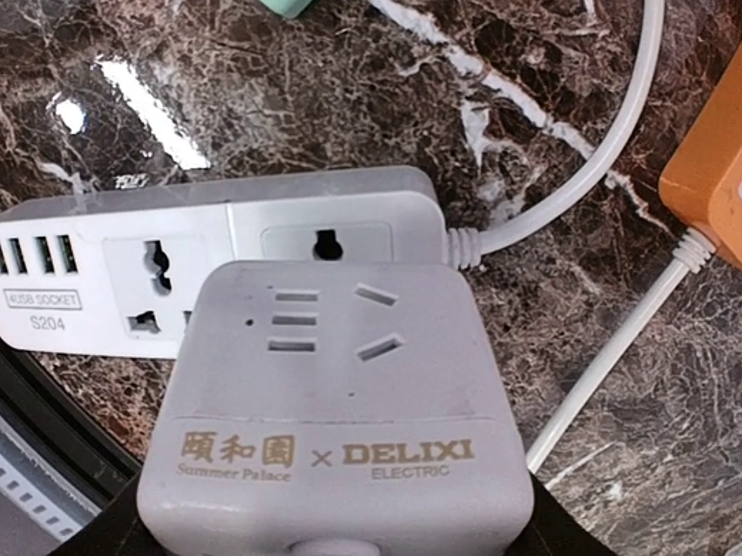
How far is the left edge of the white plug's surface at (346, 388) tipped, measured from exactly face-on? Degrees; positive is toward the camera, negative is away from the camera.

1

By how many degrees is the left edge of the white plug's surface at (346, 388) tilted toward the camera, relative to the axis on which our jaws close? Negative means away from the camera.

1

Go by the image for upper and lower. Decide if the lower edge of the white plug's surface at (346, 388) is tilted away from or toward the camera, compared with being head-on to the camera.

Toward.

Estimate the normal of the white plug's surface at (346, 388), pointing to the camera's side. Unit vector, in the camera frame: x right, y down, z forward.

x=0.05, y=-0.79, z=-0.61

